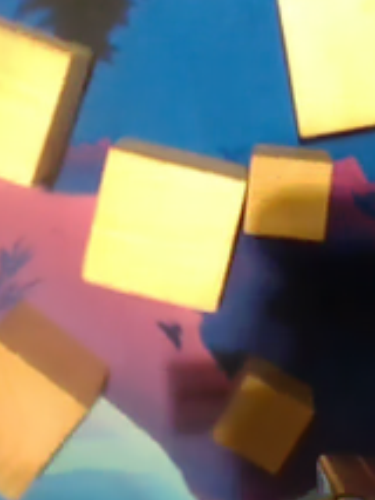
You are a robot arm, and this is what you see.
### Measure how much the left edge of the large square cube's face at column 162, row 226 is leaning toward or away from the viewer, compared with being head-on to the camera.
away by 4 degrees

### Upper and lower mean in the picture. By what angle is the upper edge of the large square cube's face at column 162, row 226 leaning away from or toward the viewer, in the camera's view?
toward by 10 degrees

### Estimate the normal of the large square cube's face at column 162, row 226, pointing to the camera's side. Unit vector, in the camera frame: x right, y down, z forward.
x=-0.05, y=0.20, z=-0.98

